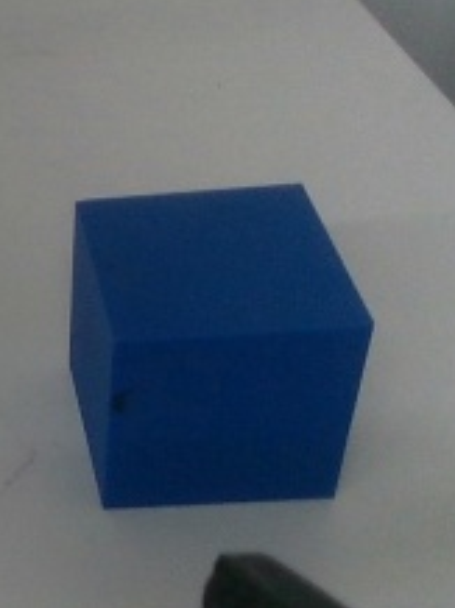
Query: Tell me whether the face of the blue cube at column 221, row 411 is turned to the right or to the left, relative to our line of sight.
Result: Right.
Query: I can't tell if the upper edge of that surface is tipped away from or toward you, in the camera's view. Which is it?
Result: Toward.
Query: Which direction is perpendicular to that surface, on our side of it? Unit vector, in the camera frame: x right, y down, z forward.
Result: [0.21, 0.63, -0.75]
